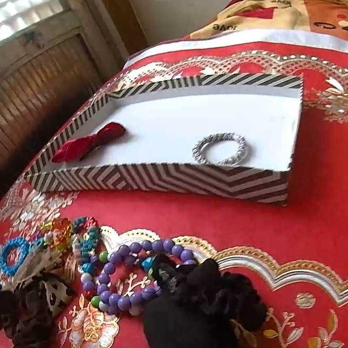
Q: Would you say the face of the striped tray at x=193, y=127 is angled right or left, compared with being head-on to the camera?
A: Left
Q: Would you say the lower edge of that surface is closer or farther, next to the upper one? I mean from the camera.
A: Closer
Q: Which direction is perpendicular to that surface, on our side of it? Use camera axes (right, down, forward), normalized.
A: x=-0.30, y=-0.74, z=-0.60
